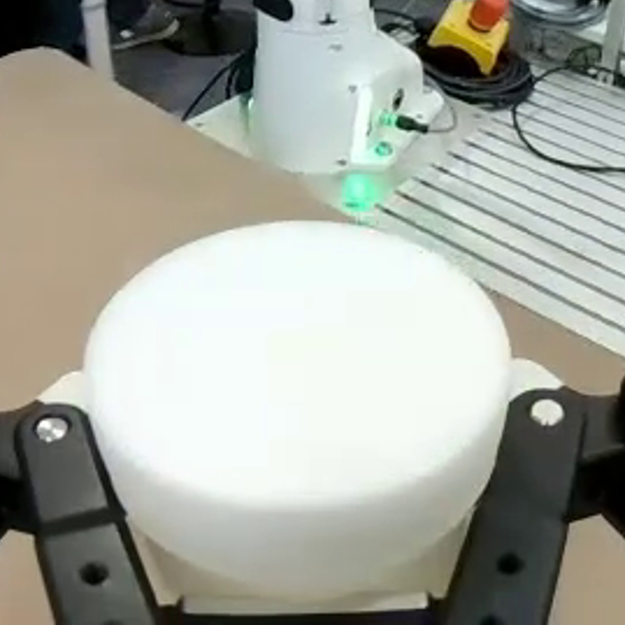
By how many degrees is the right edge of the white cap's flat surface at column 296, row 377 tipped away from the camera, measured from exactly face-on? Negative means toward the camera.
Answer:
-8
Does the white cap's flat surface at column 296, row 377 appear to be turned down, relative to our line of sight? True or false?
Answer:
False.
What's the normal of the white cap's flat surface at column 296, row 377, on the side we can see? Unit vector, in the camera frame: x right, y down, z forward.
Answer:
[-0.09, -0.76, -0.64]
